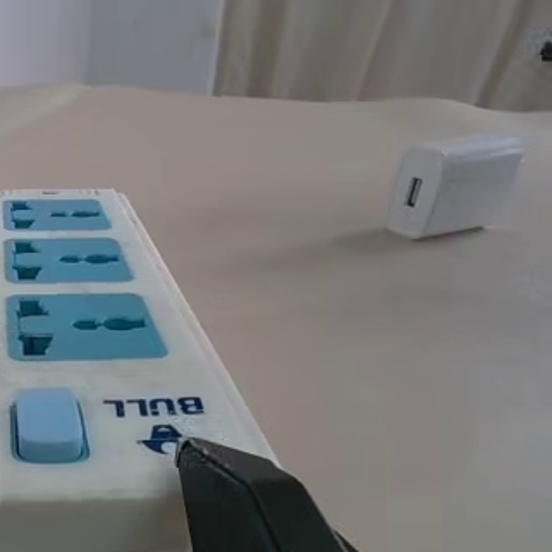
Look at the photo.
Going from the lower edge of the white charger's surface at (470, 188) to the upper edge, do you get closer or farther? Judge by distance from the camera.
closer

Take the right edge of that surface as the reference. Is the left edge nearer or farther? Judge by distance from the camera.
nearer

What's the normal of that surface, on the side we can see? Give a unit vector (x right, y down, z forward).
[0.68, 0.40, -0.61]

